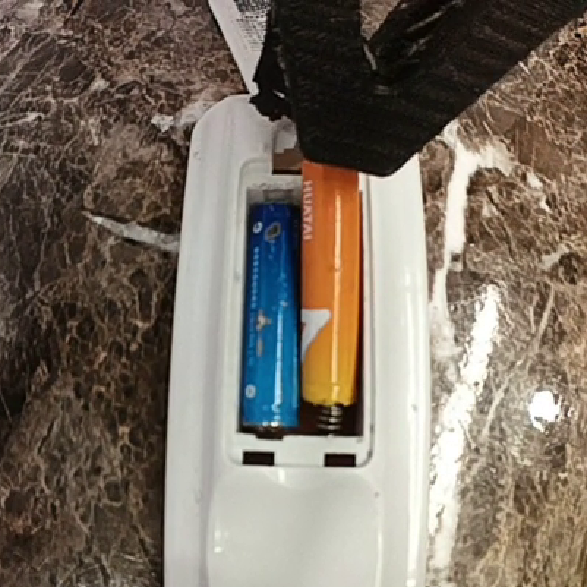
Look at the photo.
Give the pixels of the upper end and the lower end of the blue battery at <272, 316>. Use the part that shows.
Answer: <274, 204> and <270, 428>
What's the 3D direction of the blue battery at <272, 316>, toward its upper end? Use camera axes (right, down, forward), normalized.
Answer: [0.01, -0.95, 0.30]
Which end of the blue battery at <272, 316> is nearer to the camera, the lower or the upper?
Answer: lower
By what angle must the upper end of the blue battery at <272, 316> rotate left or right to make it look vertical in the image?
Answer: turn it 1 degree left
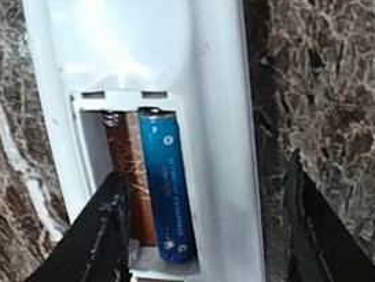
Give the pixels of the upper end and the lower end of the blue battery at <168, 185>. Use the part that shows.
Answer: <156, 109> and <180, 262>
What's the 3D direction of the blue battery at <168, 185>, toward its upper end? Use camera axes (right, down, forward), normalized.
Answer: [-0.11, -0.88, -0.47]
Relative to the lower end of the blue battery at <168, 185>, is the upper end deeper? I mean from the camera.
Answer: no
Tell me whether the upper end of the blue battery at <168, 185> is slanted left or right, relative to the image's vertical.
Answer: left
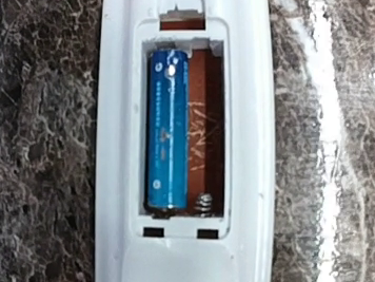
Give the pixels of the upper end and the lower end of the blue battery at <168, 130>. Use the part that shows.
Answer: <168, 50> and <167, 210>
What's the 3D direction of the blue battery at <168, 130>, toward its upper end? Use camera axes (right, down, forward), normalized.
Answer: [0.01, -1.00, 0.09]
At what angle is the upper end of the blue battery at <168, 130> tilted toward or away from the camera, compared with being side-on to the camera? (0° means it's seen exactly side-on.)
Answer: 7 degrees away
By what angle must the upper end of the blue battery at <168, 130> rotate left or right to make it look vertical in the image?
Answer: turn it 1 degree left
